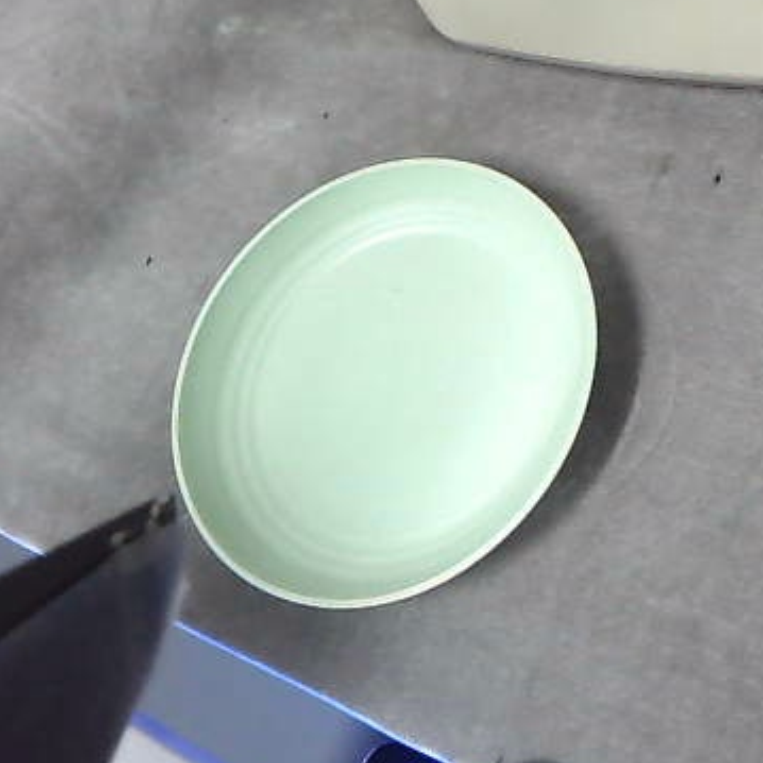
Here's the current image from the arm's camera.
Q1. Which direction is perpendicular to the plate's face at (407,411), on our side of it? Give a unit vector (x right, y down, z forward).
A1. x=-0.49, y=-0.32, z=-0.81

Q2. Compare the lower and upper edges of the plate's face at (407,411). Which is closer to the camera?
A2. the lower edge

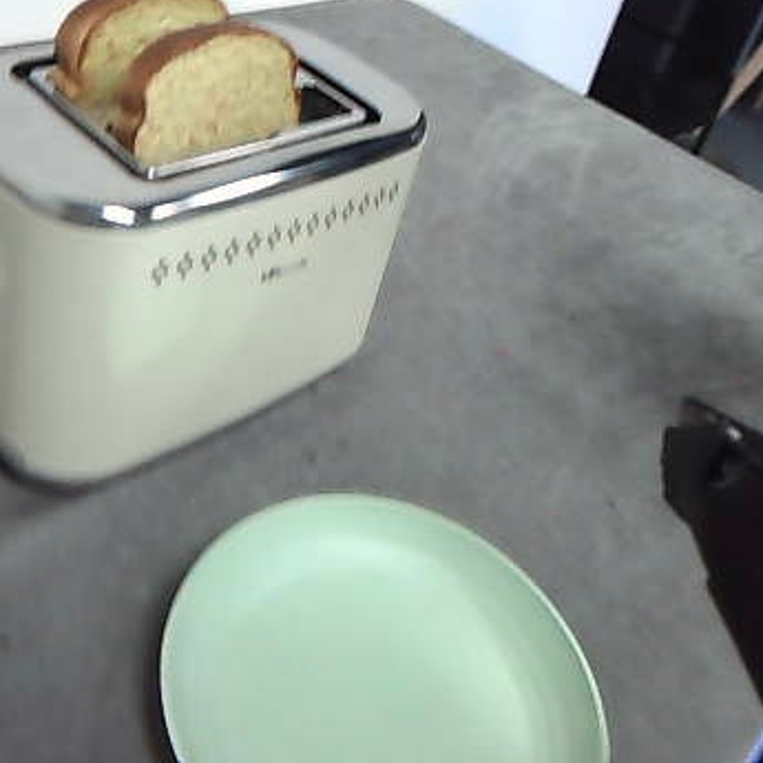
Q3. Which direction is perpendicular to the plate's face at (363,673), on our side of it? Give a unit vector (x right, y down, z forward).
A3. x=0.22, y=-0.70, z=-0.68

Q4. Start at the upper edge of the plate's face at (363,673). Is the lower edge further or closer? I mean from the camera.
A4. closer

